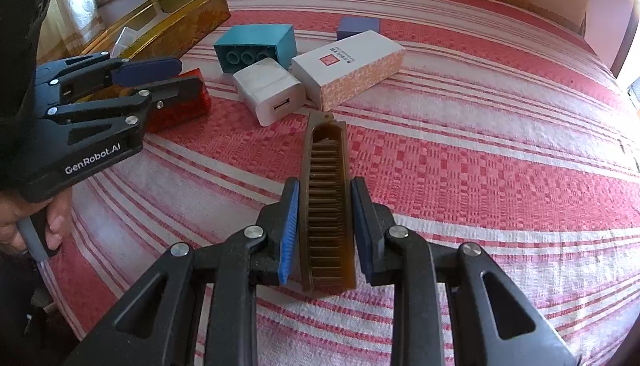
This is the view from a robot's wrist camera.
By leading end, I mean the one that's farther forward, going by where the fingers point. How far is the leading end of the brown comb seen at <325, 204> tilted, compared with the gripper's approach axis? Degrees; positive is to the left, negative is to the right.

1

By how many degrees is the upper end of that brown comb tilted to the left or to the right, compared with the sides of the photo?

1 degree left.

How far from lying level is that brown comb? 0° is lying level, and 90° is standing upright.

1 degree.

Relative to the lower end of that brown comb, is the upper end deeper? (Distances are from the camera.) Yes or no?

Yes.

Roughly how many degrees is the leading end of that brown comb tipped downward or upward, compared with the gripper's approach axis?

32 degrees up.

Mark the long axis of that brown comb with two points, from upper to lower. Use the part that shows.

<322, 112> and <327, 294>

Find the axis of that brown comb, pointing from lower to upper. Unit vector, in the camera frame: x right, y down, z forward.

x=-0.01, y=-0.88, z=0.48

